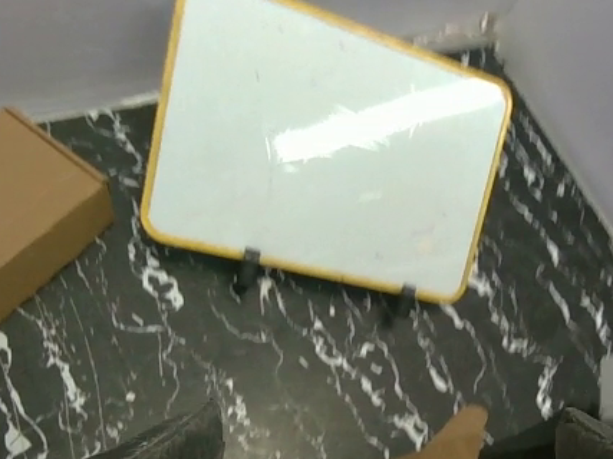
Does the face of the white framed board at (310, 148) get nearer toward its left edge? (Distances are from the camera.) yes
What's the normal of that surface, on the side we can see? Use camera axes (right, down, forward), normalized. x=0.19, y=0.04, z=-0.98
